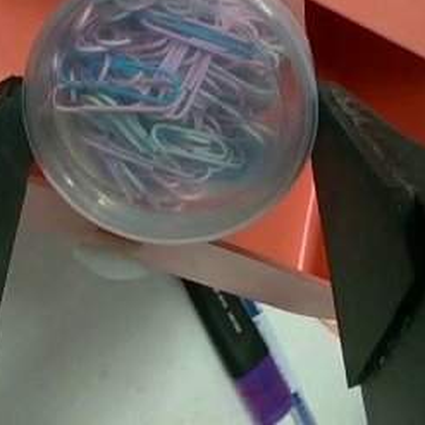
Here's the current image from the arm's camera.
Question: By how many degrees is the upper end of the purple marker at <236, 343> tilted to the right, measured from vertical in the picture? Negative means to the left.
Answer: -32

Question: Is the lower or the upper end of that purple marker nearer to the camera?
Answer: upper

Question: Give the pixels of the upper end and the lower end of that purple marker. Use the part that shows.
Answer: <193, 273> and <284, 418>

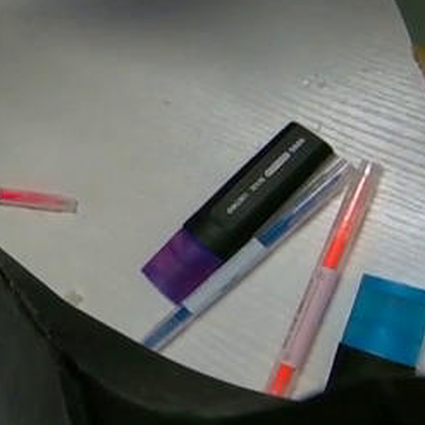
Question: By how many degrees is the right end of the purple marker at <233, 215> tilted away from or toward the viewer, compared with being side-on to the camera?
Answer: 3° toward

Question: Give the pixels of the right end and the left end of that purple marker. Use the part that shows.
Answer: <318, 138> and <155, 286>

